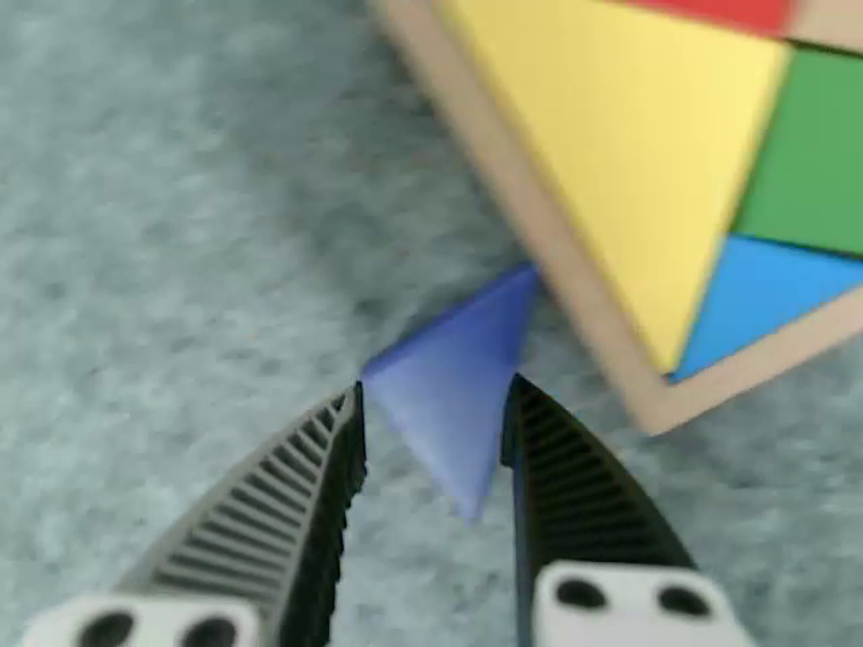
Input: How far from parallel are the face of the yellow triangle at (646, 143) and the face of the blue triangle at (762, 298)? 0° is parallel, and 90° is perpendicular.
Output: 4°
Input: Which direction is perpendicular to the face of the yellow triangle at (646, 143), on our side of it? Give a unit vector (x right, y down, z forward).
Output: [-0.12, 0.33, -0.93]
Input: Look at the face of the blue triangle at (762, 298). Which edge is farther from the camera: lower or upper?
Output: lower
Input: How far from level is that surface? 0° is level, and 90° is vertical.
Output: 4°
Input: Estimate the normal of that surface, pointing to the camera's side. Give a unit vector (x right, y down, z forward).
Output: [-0.05, 0.35, -0.94]
